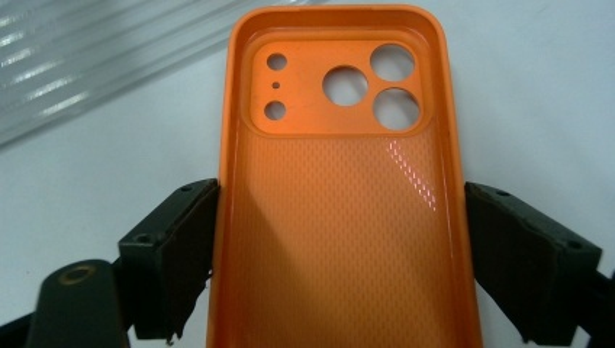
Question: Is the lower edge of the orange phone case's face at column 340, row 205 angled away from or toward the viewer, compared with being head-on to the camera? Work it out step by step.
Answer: Normal (right, down, forward): [-0.04, -0.26, -0.96]
Result: Toward.

